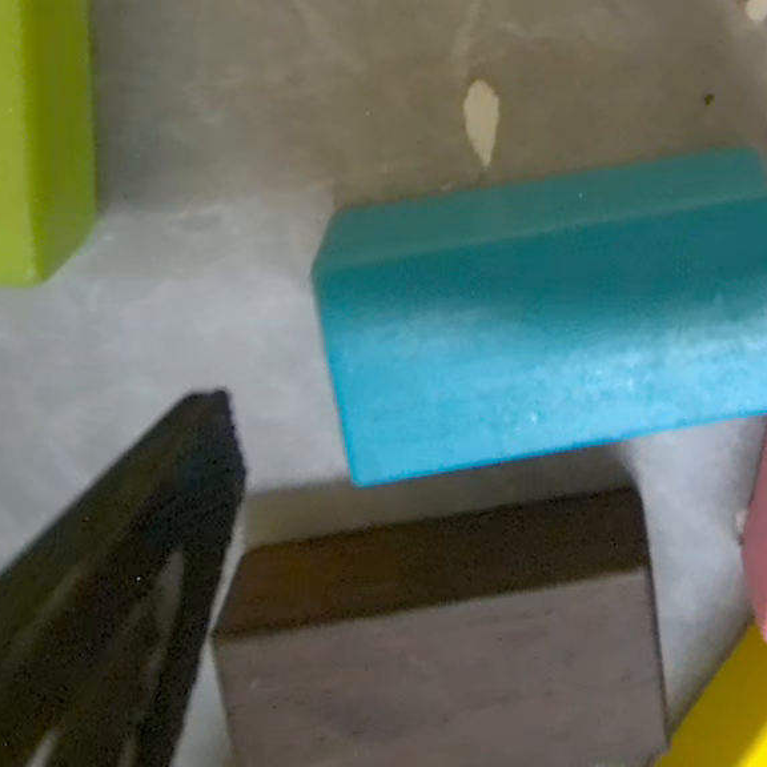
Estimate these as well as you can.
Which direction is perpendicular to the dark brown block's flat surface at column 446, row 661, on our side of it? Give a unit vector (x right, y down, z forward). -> x=-0.14, y=0.54, z=-0.83
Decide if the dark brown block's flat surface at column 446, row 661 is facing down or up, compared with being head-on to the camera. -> Down.
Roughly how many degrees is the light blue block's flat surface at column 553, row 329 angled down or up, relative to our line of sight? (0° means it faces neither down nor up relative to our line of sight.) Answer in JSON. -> {"direction": "down", "degrees": 30}
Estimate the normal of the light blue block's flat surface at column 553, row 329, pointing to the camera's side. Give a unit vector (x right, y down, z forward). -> x=-0.14, y=0.53, z=-0.83
